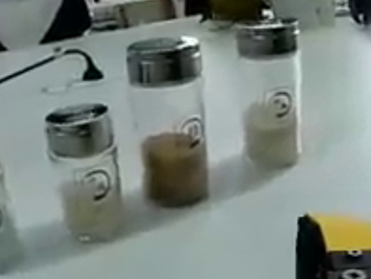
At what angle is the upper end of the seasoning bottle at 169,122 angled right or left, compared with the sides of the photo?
left by 6 degrees
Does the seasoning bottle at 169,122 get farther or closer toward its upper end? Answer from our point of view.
closer
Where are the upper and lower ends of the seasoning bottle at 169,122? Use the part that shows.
159,37 and 178,206
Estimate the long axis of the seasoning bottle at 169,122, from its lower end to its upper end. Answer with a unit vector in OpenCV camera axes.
[-0.10, -0.93, -0.36]
